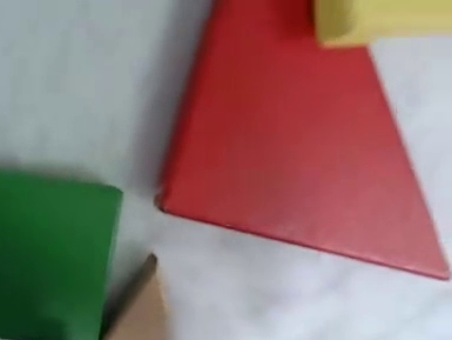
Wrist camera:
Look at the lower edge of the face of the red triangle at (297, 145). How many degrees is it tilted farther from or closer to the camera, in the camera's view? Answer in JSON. {"direction": "farther", "degrees": 6}
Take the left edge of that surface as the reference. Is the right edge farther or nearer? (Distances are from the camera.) Farther
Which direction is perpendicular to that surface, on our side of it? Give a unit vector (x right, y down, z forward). (0.31, 0.12, -0.94)
